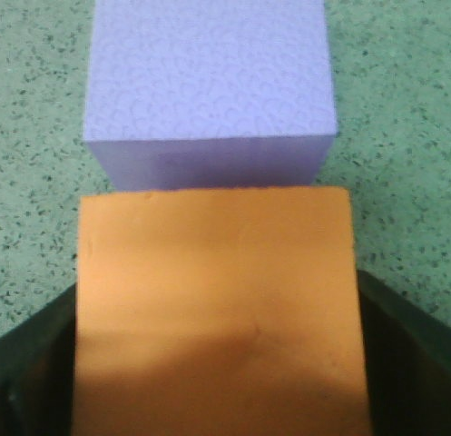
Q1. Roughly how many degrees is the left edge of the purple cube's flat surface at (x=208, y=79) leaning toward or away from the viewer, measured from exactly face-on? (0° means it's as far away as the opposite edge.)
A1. Away from the viewer by 4 deg.

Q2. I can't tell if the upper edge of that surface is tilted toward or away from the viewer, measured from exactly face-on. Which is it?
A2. Away from the viewer.

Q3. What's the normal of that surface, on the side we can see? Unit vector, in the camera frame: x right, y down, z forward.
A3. x=-0.03, y=-0.30, z=-0.95

